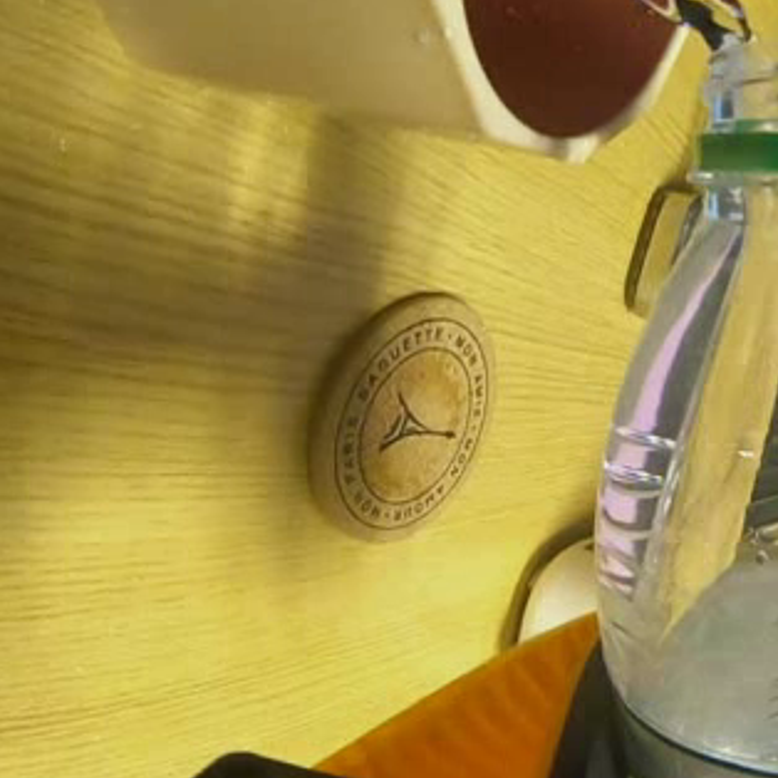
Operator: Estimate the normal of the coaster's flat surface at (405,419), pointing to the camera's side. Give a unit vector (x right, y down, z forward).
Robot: x=0.71, y=0.18, z=-0.68
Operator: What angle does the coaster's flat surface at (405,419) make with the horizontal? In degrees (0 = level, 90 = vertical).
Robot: 1°.
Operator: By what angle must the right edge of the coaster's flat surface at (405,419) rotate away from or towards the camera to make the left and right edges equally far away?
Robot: Turn it towards the camera by 48°.
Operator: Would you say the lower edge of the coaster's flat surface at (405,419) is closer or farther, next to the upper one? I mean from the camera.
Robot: Farther.
